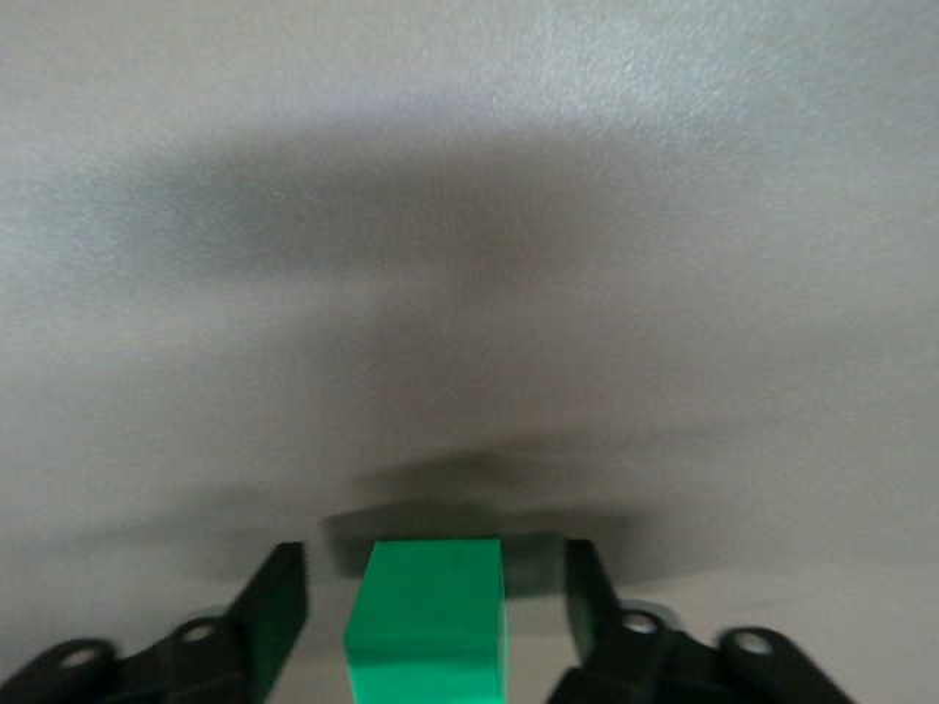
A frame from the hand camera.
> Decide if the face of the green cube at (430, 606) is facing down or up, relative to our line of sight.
up
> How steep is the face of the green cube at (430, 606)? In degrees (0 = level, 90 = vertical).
89 degrees
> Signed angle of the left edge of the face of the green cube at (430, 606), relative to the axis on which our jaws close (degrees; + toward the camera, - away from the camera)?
-3
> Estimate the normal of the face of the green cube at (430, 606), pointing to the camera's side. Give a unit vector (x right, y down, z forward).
[-0.07, -0.94, -0.33]
